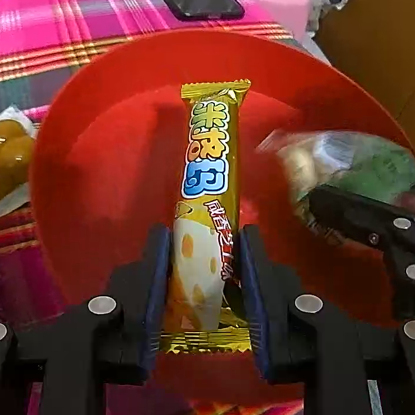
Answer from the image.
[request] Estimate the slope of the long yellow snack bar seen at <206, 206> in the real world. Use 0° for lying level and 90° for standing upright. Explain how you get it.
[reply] Ends: lower <191, 334>; upper <220, 77>
Axis, upper to lower (right, down, forward): x=-0.09, y=0.86, z=-0.50
Up: x=0.23, y=-0.50, z=-0.84
Result: 2°
